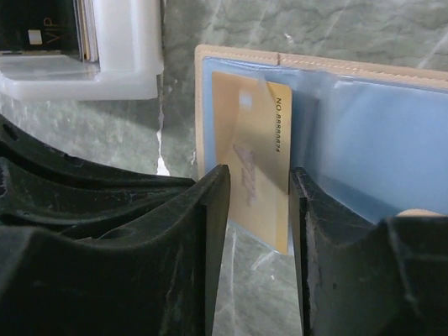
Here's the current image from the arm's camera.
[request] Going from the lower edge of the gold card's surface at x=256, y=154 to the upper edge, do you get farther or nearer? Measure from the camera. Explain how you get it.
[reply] Normal (right, down, forward): (-0.72, 0.32, -0.62)
Result: Nearer.
